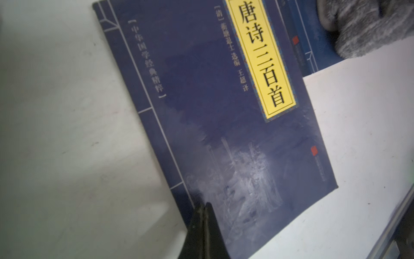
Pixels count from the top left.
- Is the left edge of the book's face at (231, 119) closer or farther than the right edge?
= closer
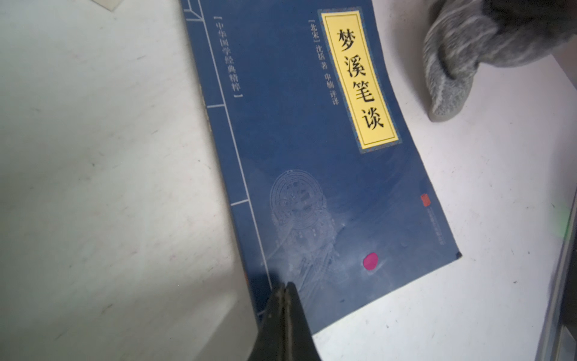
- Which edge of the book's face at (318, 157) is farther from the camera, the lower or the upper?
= upper
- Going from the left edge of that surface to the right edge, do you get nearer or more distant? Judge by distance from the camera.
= more distant
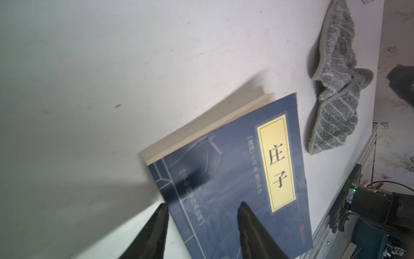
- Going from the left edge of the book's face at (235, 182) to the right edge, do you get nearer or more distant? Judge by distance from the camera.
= more distant
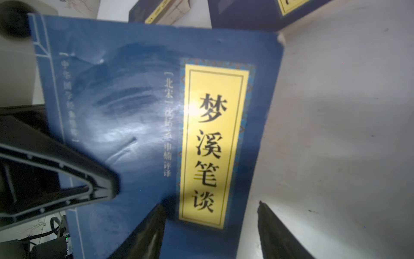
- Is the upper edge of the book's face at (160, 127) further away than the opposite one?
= no
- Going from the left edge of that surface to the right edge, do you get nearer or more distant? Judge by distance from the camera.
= nearer
